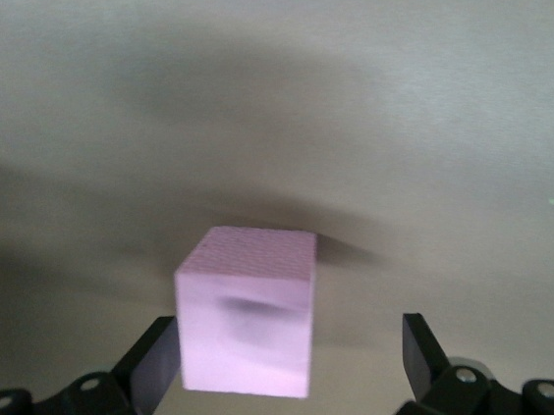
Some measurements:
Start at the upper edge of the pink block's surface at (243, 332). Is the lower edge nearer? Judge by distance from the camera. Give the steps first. Normal (right, down, forward): (-0.14, 0.32, -0.94)
Result: No
